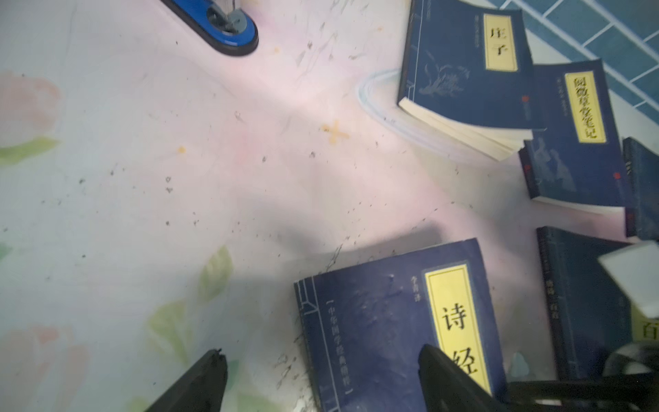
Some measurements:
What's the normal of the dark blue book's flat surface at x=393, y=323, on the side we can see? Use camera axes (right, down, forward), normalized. x=0.25, y=-0.24, z=-0.94
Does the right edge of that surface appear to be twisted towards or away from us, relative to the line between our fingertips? away
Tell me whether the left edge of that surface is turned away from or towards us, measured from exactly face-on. towards
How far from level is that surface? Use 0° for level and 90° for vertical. 8°
